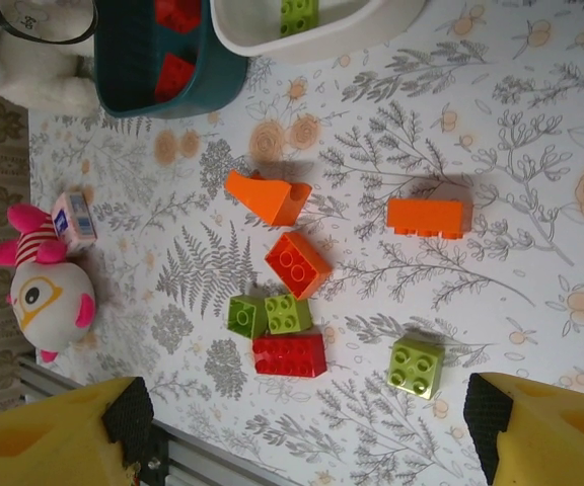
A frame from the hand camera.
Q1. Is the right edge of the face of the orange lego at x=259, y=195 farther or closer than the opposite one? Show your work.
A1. Normal (right, down, forward): x=-0.59, y=0.04, z=-0.81
Result: closer

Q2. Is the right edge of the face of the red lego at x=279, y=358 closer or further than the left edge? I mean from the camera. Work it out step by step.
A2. Normal (right, down, forward): x=-0.58, y=0.03, z=-0.82
Result: closer

